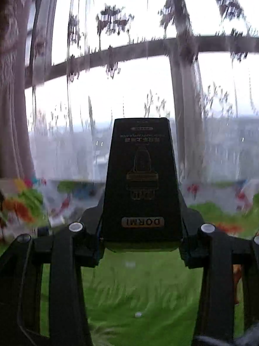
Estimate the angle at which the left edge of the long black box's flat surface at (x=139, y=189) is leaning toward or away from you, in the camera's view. 2° away
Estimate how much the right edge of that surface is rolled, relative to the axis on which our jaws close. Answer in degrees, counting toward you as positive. 1
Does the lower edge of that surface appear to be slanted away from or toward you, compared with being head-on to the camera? Toward
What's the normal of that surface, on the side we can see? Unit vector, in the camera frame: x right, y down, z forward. (-0.08, -0.49, -0.87)
